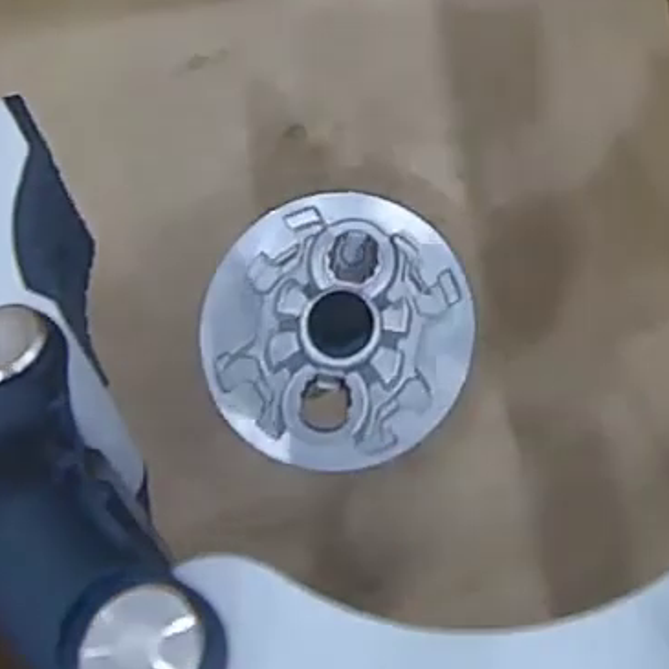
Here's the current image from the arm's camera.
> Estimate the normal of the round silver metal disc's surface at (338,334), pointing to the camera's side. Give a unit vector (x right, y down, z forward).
[-0.05, 0.17, -0.99]
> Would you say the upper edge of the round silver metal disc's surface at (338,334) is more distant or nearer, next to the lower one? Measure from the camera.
nearer
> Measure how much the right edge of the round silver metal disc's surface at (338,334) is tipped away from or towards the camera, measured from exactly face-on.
2 degrees towards
